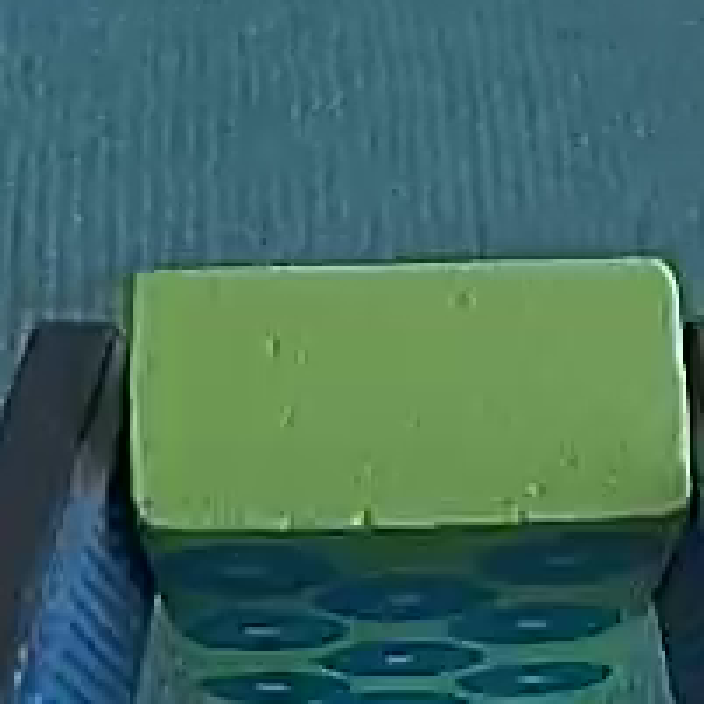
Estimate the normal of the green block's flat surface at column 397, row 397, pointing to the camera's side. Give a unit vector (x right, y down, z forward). x=-0.06, y=-0.39, z=-0.92
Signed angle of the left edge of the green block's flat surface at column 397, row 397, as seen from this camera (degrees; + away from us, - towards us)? 3
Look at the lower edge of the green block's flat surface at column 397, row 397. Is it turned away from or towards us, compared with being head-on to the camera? towards
